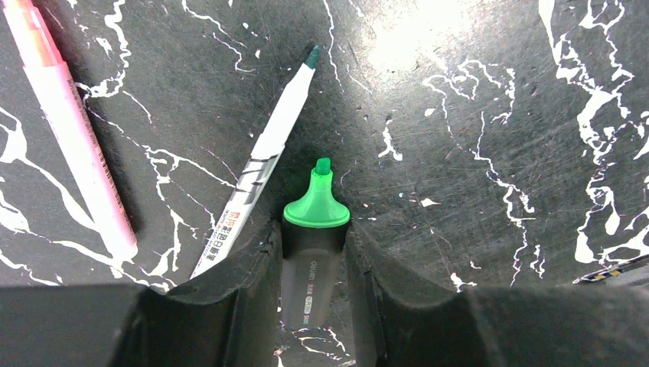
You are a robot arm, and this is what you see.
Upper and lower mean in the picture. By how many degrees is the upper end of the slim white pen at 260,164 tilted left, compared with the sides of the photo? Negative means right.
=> -26
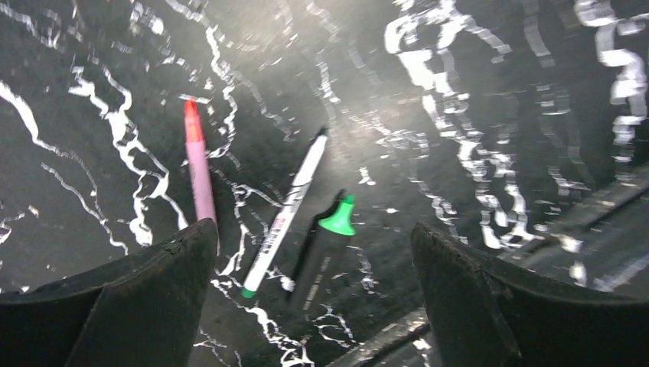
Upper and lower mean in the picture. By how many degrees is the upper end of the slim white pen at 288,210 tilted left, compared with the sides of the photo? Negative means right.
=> -26
